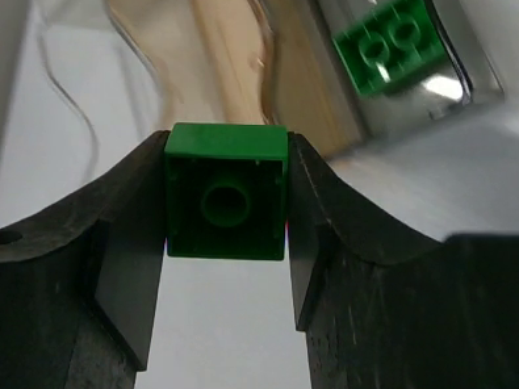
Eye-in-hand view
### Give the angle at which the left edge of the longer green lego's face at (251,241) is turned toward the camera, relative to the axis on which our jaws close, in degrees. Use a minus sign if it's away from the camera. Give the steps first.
Normal (right, down, forward): [0.00, 0.43, -0.90]
Line between the fingertips: [1.00, 0.00, 0.01]
Result: -1

